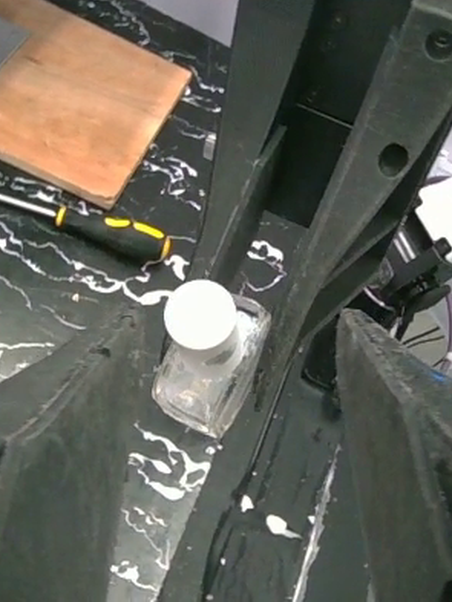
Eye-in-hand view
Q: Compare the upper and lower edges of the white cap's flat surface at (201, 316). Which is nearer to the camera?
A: the lower edge
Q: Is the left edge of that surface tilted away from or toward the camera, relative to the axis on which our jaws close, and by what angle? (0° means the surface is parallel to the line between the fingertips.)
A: 2° away from the camera
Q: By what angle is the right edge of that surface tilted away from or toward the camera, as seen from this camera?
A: 6° toward the camera
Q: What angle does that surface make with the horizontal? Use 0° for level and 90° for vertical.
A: 24°
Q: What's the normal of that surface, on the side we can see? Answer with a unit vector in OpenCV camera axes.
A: [-0.06, -0.31, -0.95]
